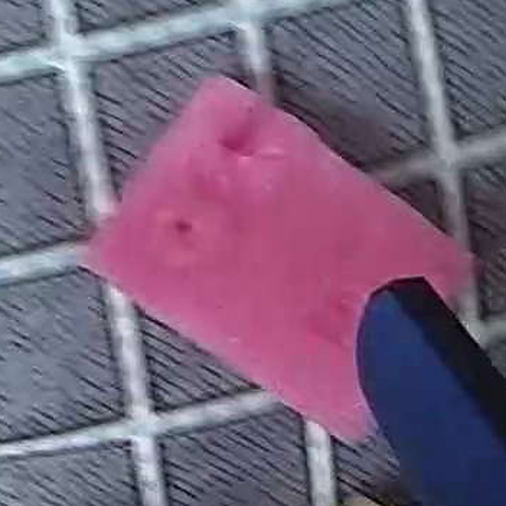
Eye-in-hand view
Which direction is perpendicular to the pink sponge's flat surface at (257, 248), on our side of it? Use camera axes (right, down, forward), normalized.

[0.16, 0.16, -0.97]

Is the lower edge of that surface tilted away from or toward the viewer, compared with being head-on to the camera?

away

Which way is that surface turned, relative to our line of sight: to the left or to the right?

right

